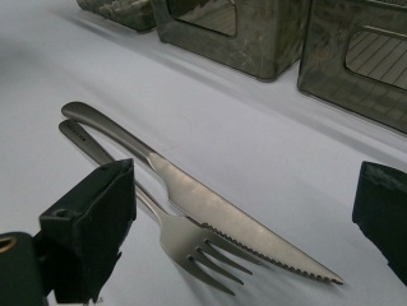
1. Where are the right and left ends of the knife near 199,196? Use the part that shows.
334,298 and 70,98
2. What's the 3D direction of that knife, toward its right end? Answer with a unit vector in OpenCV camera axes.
x=0.72, y=0.46, z=-0.52
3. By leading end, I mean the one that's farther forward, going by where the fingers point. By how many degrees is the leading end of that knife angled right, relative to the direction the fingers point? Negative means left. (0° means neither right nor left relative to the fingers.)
-51
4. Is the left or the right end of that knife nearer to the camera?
Right
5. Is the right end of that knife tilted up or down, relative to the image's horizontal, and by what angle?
Down by 37°
